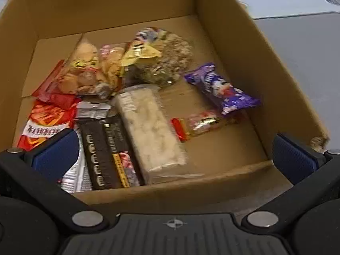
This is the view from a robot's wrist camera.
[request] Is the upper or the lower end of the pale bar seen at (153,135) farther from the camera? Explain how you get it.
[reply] Ends: upper (132,85); lower (174,184)
Axis, lower to upper (right, down, forward): x=-0.35, y=-0.71, z=0.61
Result: The upper end
